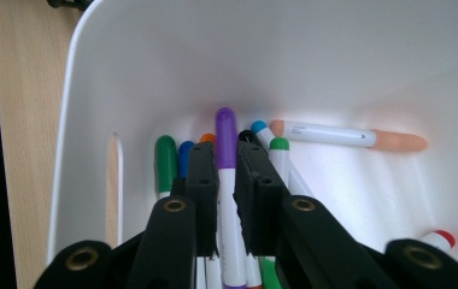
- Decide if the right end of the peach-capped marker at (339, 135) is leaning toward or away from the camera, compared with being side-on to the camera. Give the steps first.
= Ends: right (427, 145); left (269, 127)
Axis, left to right (right, down, forward): x=0.98, y=0.11, z=0.14
Result: away
